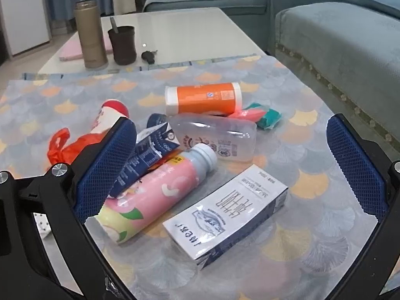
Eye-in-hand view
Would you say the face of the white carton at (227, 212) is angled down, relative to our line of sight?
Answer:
no
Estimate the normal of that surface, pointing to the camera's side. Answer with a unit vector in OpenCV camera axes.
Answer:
(-0.09, -0.67, -0.73)
